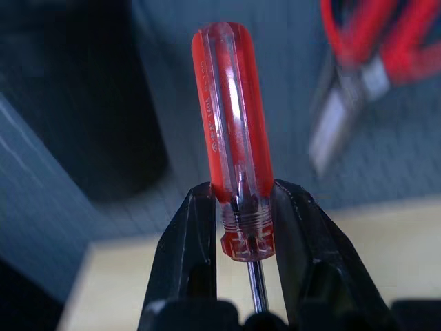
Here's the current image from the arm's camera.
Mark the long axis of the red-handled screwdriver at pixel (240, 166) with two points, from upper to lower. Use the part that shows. (218, 22) and (263, 311)
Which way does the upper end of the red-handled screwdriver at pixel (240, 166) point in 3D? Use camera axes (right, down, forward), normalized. [-0.16, -0.99, -0.01]
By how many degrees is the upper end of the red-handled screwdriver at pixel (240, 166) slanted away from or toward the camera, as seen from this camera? Toward by 2°.
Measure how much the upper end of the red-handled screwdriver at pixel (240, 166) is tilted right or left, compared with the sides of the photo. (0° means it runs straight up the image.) Left by 9°.
